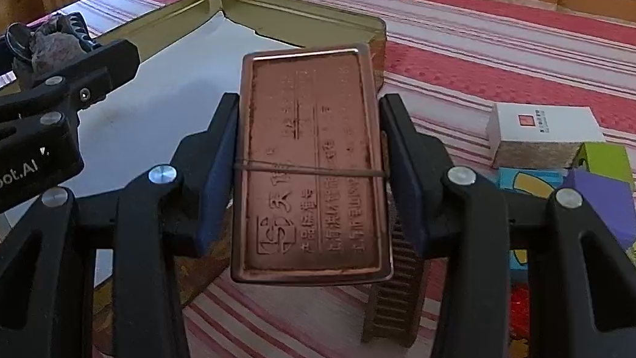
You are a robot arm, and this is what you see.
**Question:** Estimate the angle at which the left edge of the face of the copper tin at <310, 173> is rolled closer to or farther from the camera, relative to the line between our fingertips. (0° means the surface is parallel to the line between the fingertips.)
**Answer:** 7° farther

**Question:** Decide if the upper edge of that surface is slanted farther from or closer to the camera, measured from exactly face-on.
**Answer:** farther

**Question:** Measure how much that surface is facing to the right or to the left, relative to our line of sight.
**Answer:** 6° left

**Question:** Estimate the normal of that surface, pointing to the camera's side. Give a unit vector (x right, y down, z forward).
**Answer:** [-0.09, -0.27, -0.96]

